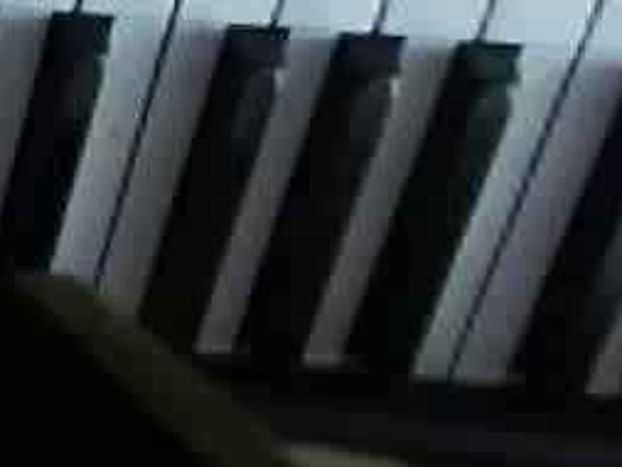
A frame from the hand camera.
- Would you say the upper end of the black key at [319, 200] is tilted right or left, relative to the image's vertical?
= right
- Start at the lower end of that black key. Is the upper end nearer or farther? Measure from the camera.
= nearer
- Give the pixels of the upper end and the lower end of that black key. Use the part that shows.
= [380, 34] and [260, 362]
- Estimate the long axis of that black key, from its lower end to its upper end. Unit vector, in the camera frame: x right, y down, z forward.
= (0.27, -0.85, -0.45)
